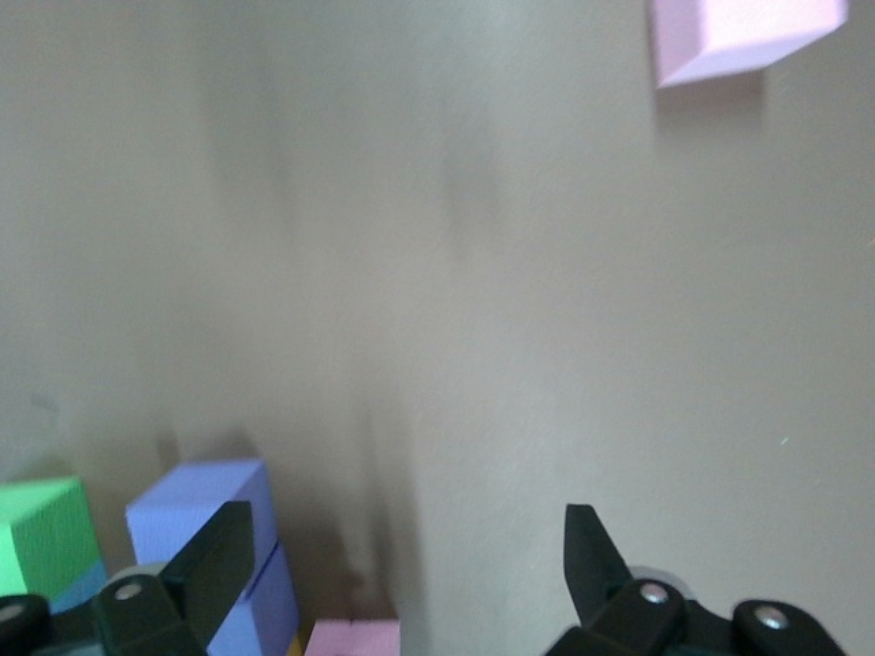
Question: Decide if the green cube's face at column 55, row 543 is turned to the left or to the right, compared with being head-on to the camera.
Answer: To the right

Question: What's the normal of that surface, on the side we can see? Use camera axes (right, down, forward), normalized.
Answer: [0.99, -0.13, -0.06]

